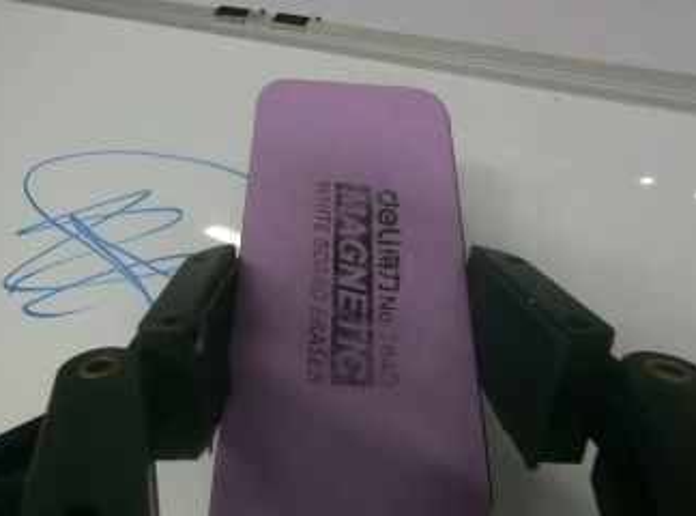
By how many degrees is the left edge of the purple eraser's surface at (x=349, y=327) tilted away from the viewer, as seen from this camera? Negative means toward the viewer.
-4
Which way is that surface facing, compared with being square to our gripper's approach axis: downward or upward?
Upward
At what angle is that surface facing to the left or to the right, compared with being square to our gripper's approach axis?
To the left by 3 degrees
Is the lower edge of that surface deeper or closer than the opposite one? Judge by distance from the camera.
Closer
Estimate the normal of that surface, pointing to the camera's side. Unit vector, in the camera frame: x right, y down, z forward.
x=0.06, y=-0.38, z=-0.92
